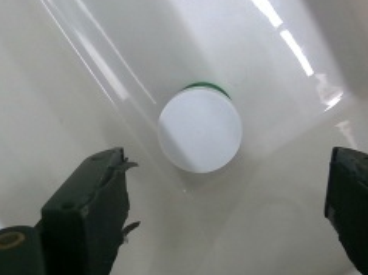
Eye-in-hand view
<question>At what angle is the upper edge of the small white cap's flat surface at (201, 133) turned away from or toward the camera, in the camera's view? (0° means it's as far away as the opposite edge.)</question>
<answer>Toward by 10°.</answer>
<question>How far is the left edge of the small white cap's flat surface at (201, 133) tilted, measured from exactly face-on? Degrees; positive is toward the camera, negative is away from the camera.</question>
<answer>-4</answer>
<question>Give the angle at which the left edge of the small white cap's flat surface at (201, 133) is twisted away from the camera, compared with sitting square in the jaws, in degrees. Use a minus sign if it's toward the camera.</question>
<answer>4</answer>
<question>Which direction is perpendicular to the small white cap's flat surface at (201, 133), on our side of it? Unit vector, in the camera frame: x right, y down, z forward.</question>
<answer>(-0.12, 0.18, -0.98)</answer>
